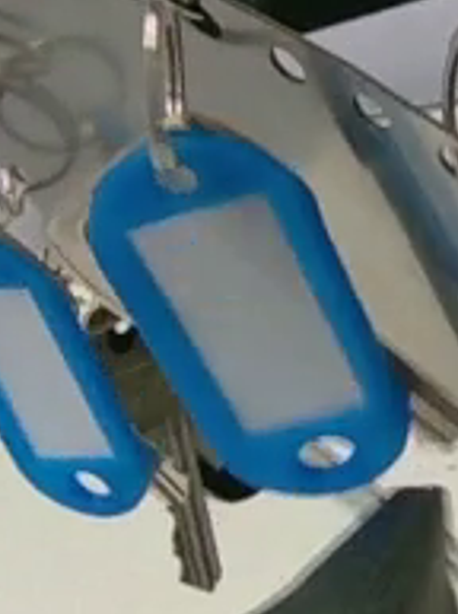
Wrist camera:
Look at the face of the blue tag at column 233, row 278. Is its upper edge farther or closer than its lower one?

Closer.

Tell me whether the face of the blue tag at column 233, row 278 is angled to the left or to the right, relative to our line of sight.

Left.

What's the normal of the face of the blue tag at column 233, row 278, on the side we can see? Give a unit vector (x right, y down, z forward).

(-0.25, 0.50, -0.83)

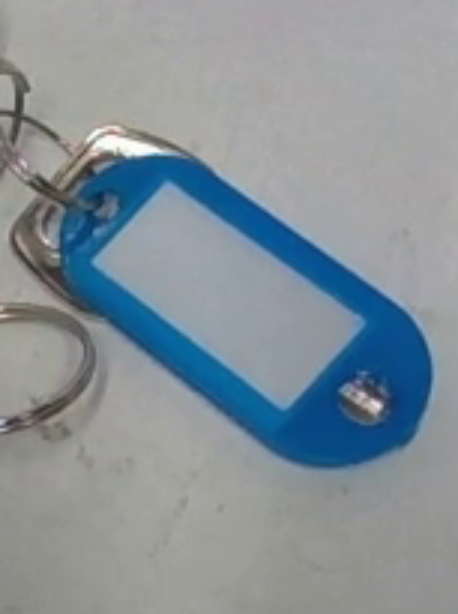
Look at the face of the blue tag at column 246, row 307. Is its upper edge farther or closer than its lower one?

Farther.

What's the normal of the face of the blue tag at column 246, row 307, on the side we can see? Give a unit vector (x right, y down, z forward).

(0.09, -0.41, -0.91)

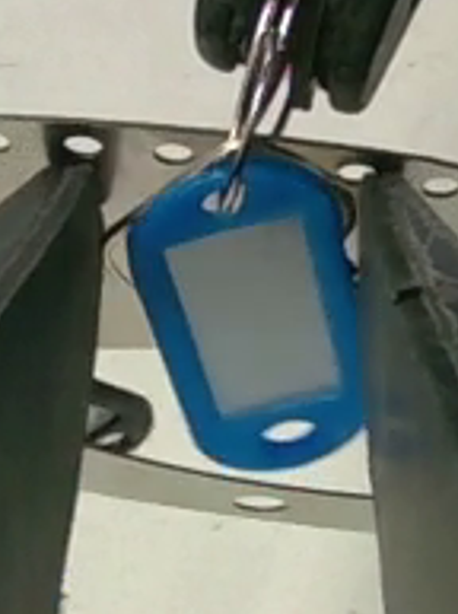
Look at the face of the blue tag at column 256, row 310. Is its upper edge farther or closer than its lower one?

Closer.

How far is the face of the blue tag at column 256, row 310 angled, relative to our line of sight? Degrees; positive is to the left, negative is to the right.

-1

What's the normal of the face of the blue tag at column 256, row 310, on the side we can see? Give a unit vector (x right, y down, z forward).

(0.00, 0.49, -0.87)

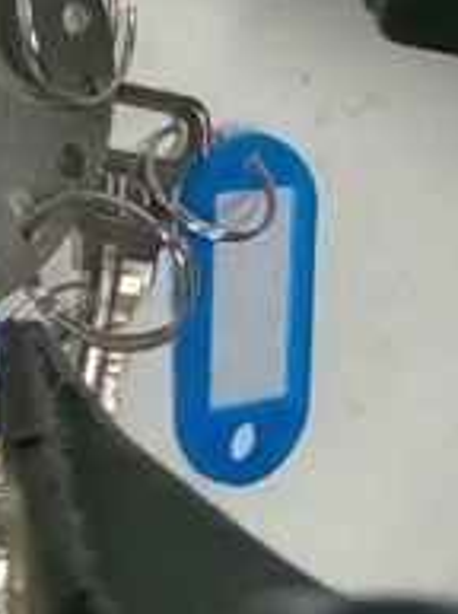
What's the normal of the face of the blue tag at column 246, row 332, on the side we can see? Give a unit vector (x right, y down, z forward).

(0.64, 0.18, -0.75)

